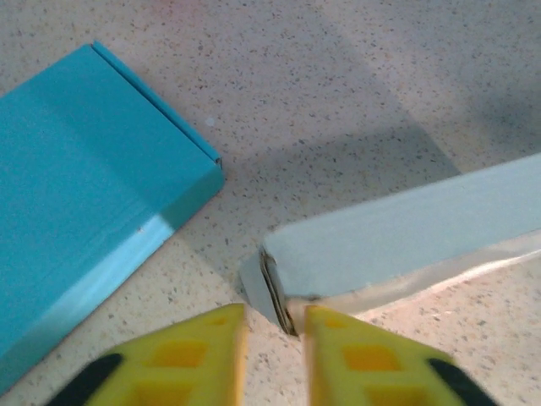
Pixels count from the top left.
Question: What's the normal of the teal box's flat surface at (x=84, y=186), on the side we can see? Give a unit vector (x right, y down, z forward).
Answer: [0.12, -0.31, -0.94]

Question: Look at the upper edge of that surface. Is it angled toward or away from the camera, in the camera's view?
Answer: away

